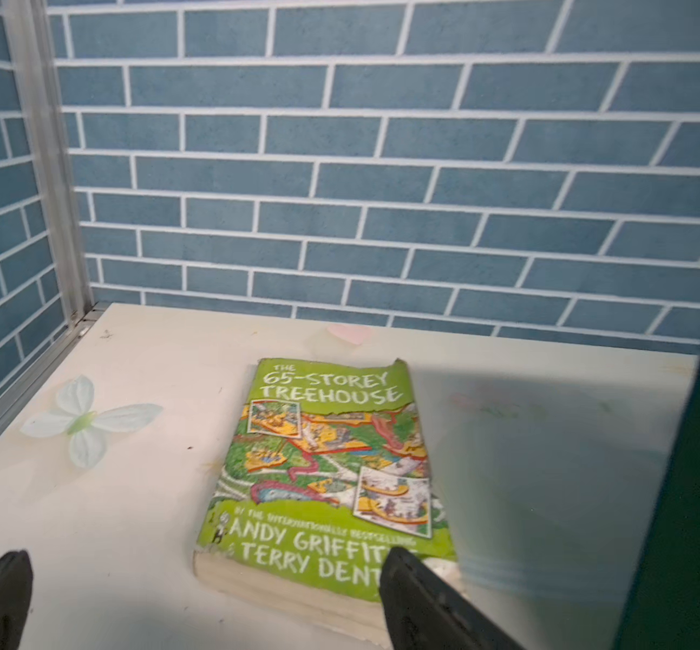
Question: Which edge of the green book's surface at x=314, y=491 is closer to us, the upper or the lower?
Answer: The lower edge

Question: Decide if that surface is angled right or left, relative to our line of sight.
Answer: Right

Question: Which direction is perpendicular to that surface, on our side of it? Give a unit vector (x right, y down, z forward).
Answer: x=0.13, y=-0.89, z=-0.43

